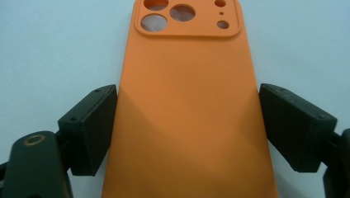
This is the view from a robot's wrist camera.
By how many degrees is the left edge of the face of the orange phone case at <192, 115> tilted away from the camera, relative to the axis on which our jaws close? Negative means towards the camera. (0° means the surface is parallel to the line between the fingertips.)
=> 0
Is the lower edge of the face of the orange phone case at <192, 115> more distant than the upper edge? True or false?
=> False
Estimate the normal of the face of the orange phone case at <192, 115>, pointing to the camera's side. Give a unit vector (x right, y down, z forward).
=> x=0.01, y=-0.41, z=-0.91
